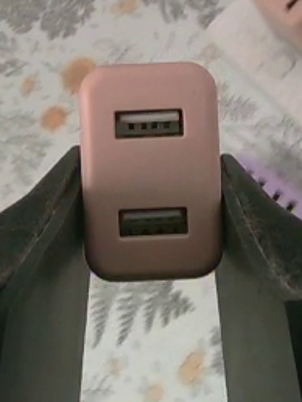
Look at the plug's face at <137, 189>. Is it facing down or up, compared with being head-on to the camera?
down

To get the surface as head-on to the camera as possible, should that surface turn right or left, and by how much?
turn it right by 2°

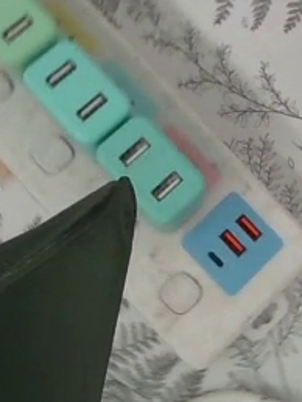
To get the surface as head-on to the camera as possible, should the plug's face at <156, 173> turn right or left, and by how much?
turn it right by 3°

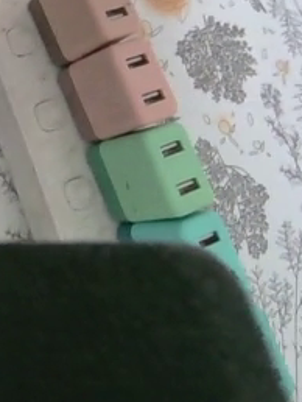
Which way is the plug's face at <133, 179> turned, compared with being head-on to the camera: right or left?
left

